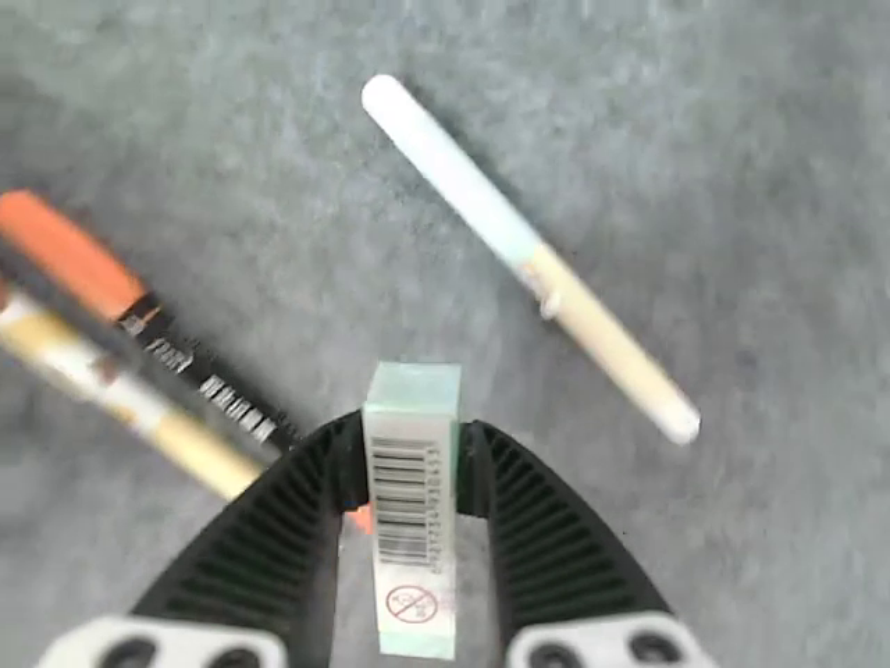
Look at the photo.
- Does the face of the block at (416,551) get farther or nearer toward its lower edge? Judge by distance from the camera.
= Farther.
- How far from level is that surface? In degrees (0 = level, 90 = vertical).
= 16 degrees.
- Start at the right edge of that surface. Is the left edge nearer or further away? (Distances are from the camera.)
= Further away.
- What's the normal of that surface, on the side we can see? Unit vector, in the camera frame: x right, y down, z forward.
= (-0.10, 0.45, -0.89)
